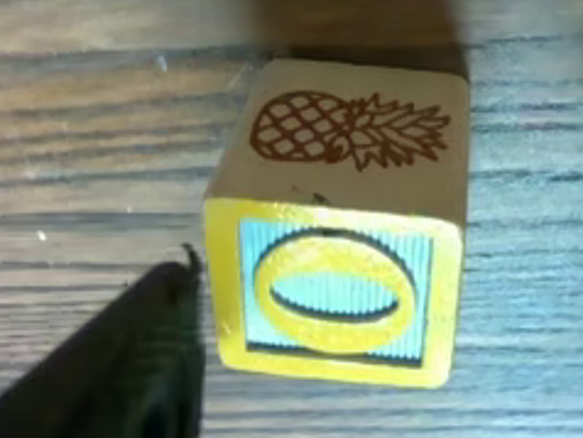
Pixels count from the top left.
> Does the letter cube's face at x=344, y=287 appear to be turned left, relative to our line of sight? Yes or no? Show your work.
Normal (right, down, forward): [-0.22, 0.60, -0.77]
Result: yes
